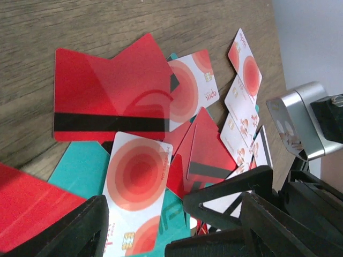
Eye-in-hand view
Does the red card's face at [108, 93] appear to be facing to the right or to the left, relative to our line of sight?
right
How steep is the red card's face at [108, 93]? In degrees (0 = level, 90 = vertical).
2 degrees
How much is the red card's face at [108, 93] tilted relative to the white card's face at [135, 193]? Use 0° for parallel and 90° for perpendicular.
2 degrees
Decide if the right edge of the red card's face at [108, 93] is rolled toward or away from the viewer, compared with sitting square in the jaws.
away
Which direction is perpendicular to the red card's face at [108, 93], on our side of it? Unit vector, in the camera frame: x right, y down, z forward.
(0.66, 0.00, -0.75)
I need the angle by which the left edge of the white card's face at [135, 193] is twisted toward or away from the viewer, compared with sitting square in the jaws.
43 degrees toward
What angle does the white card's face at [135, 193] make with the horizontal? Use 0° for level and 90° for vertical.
1 degree
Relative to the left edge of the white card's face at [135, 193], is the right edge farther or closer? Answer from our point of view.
farther
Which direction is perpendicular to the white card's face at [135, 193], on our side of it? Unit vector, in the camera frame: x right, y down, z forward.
(0.68, 0.02, -0.74)
